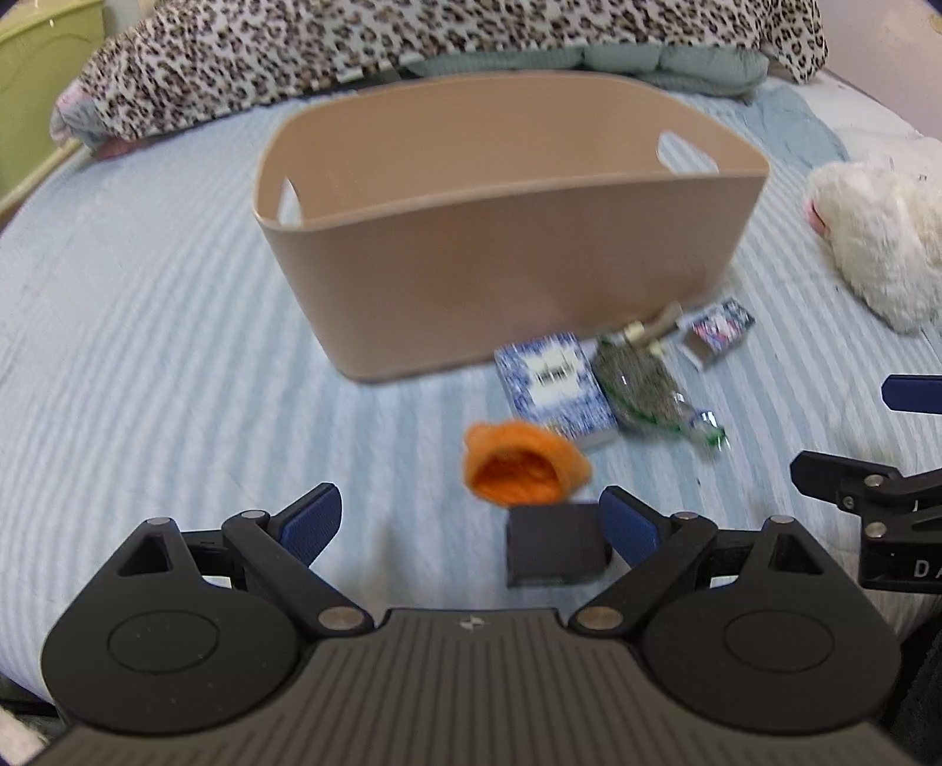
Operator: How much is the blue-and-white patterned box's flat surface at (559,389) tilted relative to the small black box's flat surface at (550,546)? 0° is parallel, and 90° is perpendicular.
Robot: 3°
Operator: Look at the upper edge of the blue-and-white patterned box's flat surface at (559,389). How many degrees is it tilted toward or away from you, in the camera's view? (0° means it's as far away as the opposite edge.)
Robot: Away from me by 36°
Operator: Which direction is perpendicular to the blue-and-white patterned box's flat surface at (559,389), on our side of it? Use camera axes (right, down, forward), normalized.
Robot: (-0.06, -0.59, -0.81)
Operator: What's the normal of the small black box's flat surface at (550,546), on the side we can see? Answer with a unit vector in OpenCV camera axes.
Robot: (-0.03, -0.55, -0.84)
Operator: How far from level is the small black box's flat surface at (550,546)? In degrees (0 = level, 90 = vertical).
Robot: 1°
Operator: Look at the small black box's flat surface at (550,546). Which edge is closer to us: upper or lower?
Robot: The lower edge
